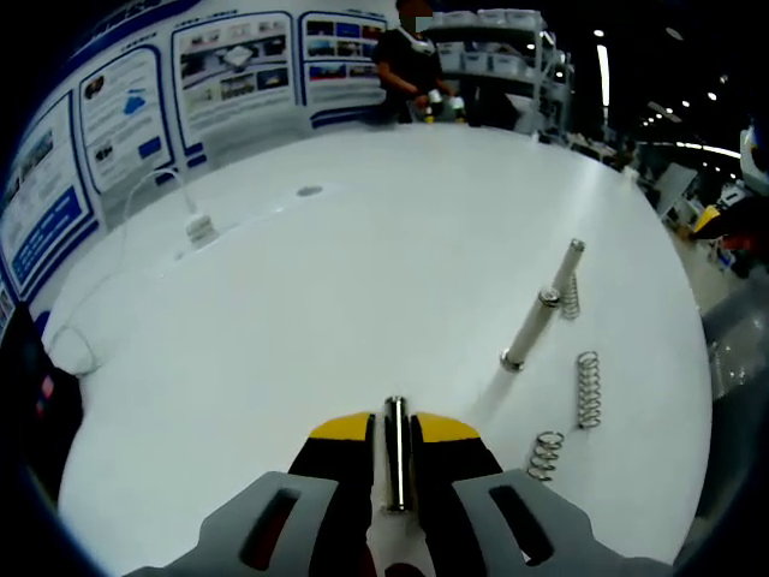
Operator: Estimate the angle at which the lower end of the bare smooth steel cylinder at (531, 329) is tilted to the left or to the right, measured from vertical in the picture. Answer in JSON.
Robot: {"direction": "left", "degrees": 31}
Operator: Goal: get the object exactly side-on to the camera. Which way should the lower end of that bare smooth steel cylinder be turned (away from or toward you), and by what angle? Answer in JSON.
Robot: {"turn": "toward", "degrees": 44}
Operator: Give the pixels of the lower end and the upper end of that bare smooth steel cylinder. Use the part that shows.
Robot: (505, 369) and (554, 288)
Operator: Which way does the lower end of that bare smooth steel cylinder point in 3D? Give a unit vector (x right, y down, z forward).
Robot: x=0.01, y=0.74, z=0.67
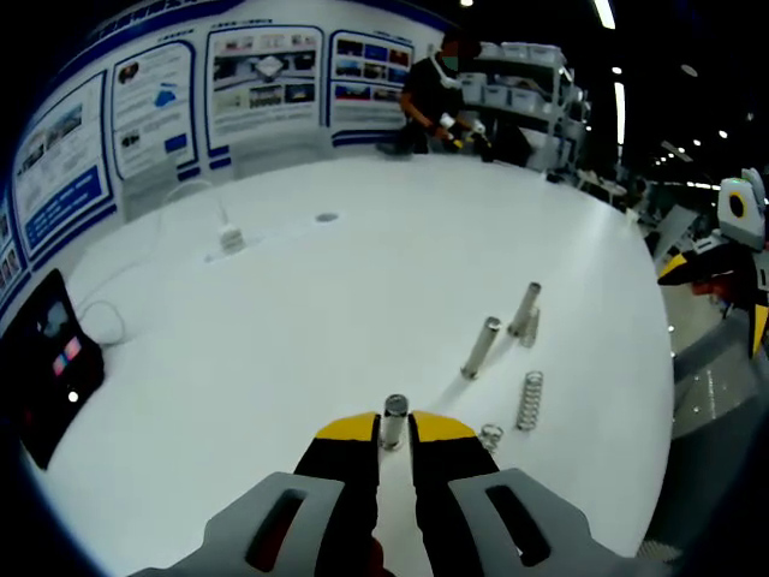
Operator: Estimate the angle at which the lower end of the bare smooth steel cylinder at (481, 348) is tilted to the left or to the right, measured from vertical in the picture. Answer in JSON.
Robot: {"direction": "left", "degrees": 26}
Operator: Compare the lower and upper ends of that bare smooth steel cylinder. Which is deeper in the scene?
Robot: lower
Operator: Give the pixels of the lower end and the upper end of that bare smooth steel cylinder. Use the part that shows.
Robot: (465, 378) and (495, 318)
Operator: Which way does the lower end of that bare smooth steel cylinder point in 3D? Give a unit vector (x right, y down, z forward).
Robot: x=-0.06, y=0.80, z=0.60
